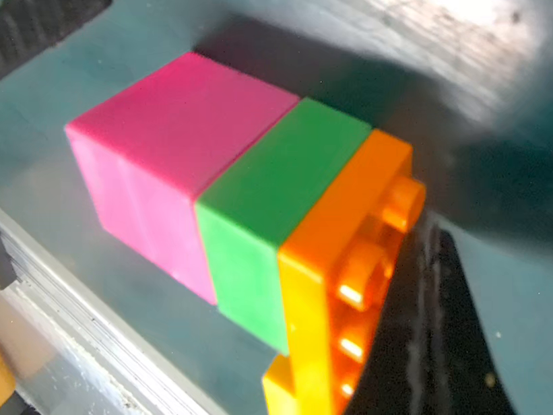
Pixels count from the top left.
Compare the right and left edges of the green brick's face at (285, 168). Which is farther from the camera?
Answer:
left
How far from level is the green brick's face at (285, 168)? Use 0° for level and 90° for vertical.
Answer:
89 deg
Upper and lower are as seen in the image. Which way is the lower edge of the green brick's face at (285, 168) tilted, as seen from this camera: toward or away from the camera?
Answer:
toward
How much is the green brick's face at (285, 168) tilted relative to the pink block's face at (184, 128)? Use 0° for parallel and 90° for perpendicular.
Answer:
2 deg
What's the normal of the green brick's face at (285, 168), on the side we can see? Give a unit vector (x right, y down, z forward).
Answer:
[-0.13, -0.65, -0.75]
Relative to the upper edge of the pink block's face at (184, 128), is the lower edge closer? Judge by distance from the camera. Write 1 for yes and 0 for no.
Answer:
1
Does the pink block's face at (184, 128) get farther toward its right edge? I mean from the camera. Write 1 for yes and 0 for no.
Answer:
0
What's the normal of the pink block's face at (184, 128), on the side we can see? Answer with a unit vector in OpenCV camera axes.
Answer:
[-0.11, -0.62, -0.77]
